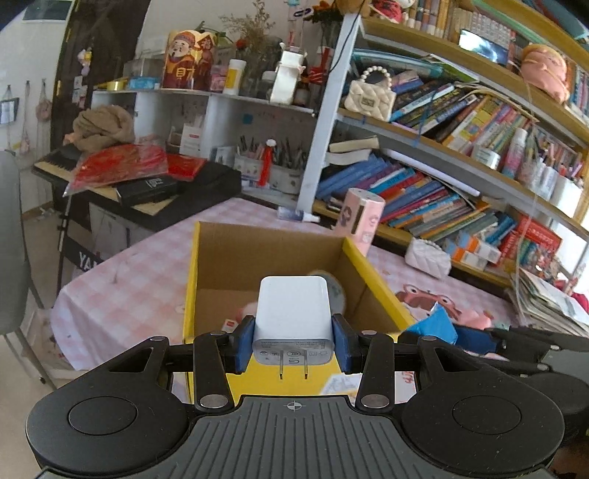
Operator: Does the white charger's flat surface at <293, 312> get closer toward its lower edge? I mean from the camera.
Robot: yes
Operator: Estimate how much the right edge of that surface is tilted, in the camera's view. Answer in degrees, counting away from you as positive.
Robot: -3
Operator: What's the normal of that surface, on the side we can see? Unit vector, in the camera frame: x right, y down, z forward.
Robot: x=-0.03, y=-0.81, z=-0.59
